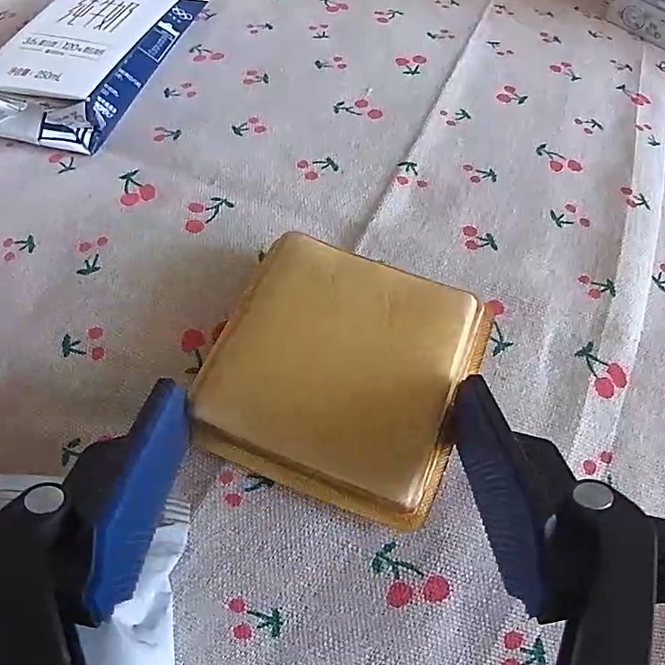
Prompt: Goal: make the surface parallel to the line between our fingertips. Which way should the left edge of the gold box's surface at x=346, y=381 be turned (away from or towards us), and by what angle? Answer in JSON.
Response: {"turn": "none", "degrees": 0}

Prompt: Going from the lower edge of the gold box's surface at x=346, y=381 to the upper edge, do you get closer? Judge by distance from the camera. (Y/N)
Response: N

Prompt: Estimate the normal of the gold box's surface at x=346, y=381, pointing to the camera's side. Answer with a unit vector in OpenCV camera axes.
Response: [0.01, -0.46, -0.89]

